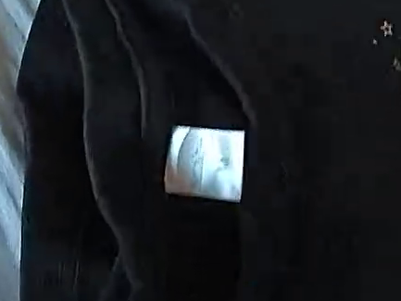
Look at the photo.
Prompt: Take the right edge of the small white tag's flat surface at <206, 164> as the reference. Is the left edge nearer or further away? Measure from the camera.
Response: nearer

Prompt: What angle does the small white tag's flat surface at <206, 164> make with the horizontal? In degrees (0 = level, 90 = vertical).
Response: 7 degrees

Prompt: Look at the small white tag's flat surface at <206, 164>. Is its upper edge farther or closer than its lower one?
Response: farther

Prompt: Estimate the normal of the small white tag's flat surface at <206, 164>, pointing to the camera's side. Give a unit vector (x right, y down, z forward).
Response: x=0.27, y=-0.40, z=-0.88

